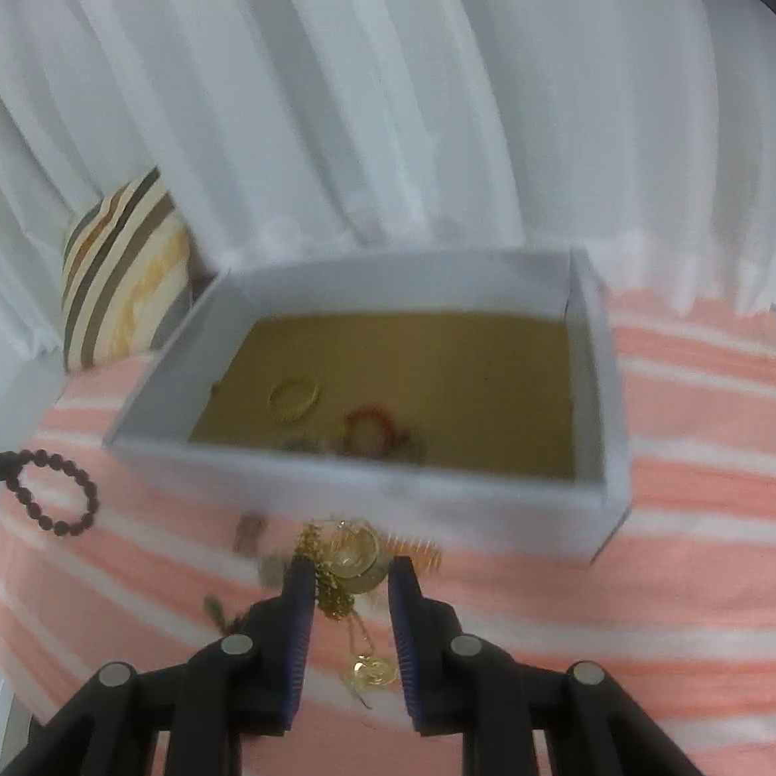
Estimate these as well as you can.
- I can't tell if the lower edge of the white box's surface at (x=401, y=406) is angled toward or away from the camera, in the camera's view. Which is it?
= Toward
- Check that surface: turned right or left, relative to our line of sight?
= Left
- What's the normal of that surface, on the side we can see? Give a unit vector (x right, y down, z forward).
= x=-0.20, y=-0.67, z=-0.71
